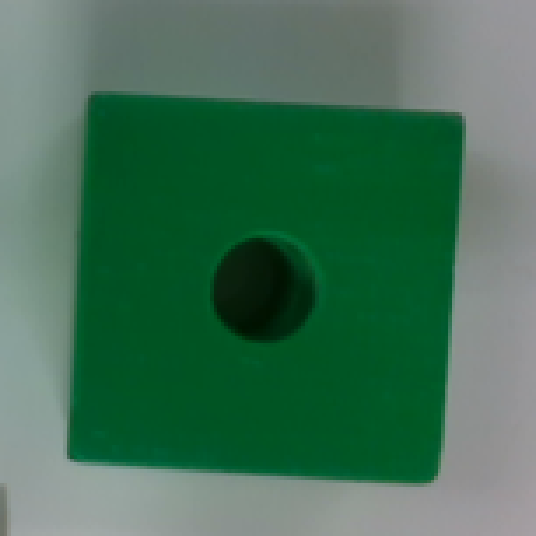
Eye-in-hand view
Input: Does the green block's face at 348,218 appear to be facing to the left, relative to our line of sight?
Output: No.
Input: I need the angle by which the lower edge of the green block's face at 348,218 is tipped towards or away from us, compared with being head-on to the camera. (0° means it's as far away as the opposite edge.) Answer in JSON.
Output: {"direction": "away", "degrees": 2}
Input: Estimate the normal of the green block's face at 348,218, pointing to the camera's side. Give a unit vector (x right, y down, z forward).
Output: [0.19, 0.08, -0.98]
